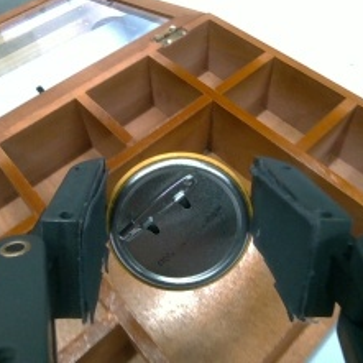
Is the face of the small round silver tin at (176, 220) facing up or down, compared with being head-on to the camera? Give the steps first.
Normal (right, down, forward): [0.08, 0.13, -0.99]
Result: Down.

